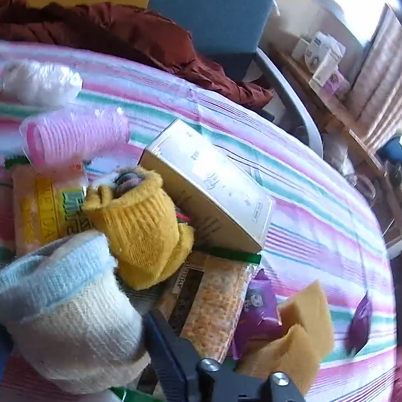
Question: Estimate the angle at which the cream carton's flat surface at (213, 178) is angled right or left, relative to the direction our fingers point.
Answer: Right by 7°.

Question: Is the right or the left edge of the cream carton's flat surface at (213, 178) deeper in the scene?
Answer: Right.

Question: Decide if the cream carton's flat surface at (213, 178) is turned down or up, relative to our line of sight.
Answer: Up.

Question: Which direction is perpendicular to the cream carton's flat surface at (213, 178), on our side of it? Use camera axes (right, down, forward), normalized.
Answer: [0.50, -0.51, -0.70]

